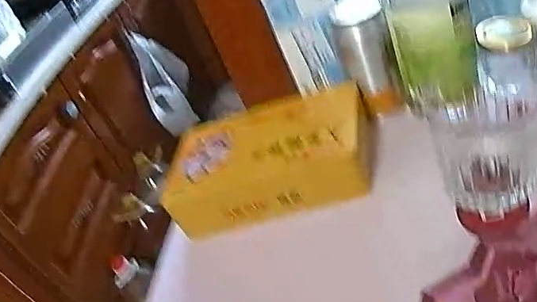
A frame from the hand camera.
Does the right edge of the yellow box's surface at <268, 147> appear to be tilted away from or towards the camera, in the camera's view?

towards the camera

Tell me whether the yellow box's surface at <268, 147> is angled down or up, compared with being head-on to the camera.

up

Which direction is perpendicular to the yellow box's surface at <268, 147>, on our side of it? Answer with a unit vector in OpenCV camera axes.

[-0.40, -0.71, -0.58]

